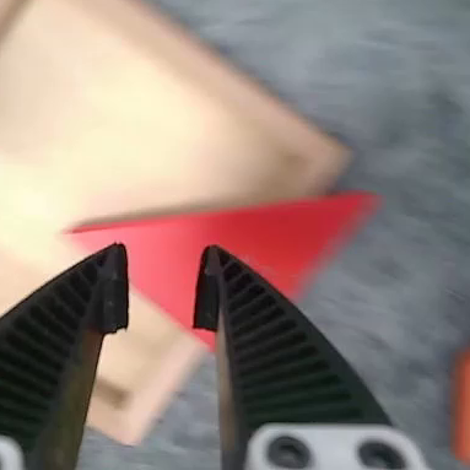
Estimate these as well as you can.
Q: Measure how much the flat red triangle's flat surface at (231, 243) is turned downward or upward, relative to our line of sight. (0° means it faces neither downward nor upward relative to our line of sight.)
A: 16 degrees down
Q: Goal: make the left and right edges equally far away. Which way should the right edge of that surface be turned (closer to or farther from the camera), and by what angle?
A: turn it 7 degrees closer to the camera
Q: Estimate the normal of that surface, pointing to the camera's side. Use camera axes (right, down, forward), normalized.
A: [0.13, 0.26, -0.96]
